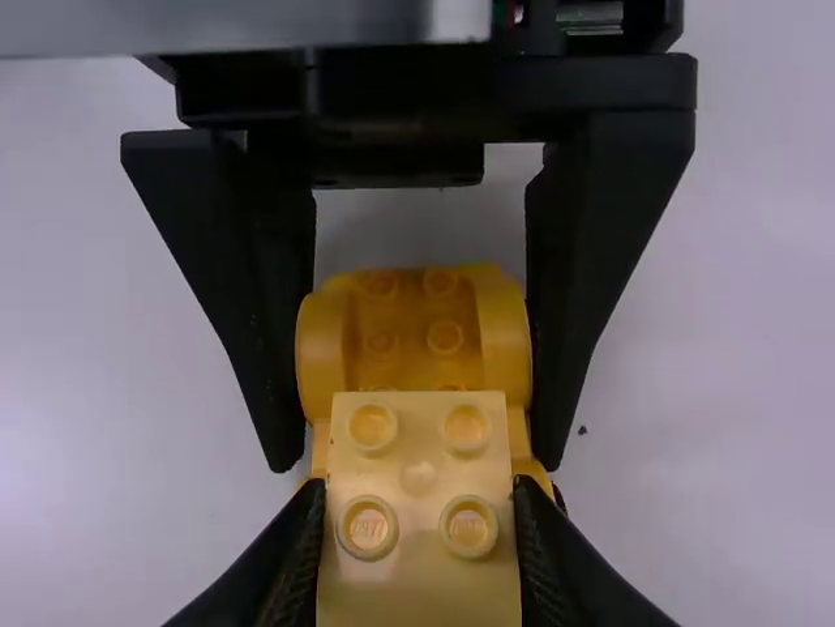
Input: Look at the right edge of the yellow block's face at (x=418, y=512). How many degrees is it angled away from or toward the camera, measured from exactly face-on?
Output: Toward the camera by 2 degrees.
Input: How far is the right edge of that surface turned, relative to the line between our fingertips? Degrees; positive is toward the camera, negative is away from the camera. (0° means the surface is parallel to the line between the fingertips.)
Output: 1
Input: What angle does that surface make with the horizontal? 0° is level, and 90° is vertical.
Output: 3 degrees.
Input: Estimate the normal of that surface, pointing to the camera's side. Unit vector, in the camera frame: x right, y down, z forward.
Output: [-0.03, -0.47, -0.88]
